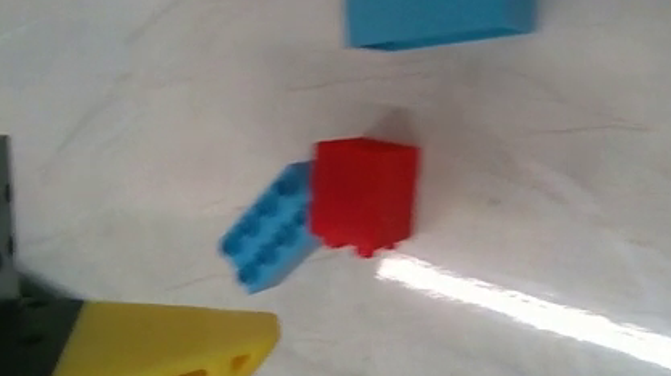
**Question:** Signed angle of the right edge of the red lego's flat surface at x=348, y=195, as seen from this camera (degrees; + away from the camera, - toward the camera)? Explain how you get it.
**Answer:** Normal (right, down, forward): (-0.60, 0.13, -0.79)
Result: -36

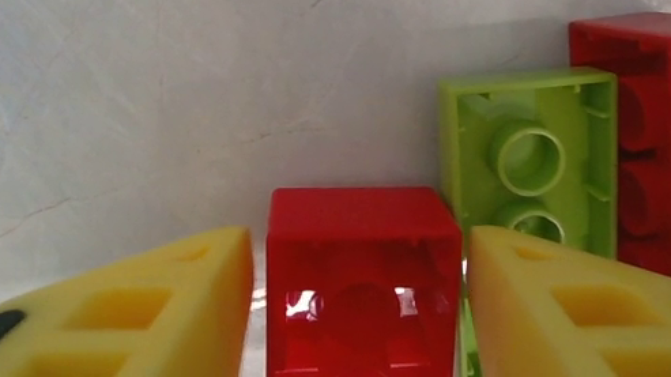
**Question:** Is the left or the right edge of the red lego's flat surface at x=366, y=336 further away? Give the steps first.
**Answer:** Normal (right, down, forward): (0.10, 0.32, -0.94)
Result: the right edge

